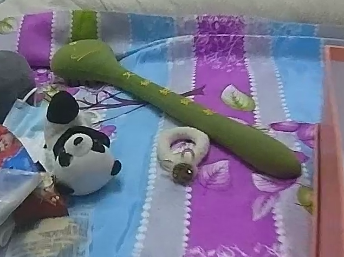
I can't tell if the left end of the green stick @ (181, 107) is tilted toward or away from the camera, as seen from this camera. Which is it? Away
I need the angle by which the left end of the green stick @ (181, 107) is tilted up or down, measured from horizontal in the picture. 29° up
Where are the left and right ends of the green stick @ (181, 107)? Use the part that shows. (59, 45) and (298, 177)
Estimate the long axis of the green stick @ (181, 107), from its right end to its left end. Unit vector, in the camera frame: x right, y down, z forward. x=-0.64, y=-0.40, z=0.65
